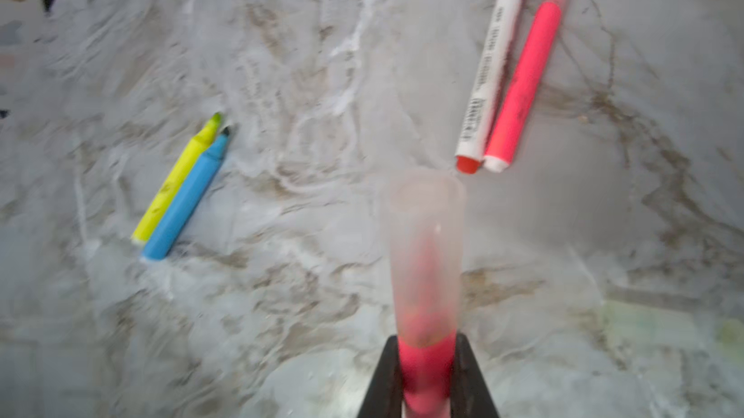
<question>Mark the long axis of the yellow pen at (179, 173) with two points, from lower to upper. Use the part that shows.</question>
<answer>(135, 242) and (218, 113)</answer>
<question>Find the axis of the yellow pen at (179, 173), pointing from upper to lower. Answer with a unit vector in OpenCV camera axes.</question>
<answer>(-0.55, 0.82, 0.16)</answer>
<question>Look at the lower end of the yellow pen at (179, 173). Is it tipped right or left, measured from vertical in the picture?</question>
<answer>left</answer>
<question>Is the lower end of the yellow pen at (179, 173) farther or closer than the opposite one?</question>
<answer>farther</answer>
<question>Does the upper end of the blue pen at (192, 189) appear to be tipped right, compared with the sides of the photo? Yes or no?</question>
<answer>yes</answer>
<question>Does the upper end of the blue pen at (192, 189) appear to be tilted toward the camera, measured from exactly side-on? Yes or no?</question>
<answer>yes</answer>
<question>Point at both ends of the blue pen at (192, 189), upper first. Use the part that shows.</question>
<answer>(229, 128) and (150, 259)</answer>
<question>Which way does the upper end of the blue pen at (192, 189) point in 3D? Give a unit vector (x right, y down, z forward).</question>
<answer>(0.53, -0.83, -0.19)</answer>
